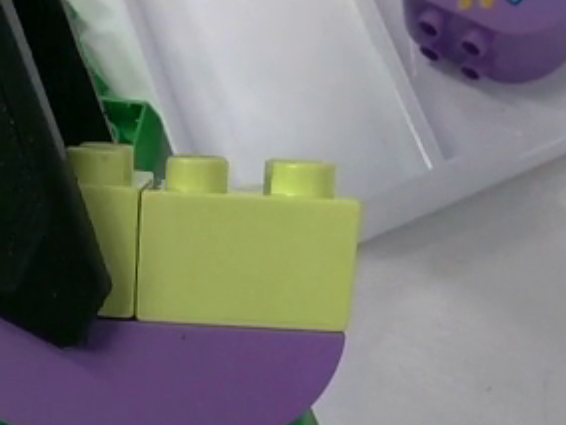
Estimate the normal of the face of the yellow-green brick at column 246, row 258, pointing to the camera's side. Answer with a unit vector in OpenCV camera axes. (0.10, 0.09, -0.99)
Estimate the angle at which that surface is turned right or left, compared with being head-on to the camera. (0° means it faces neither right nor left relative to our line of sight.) 4 degrees right
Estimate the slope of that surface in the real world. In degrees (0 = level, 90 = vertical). 30 degrees
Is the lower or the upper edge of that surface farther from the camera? lower
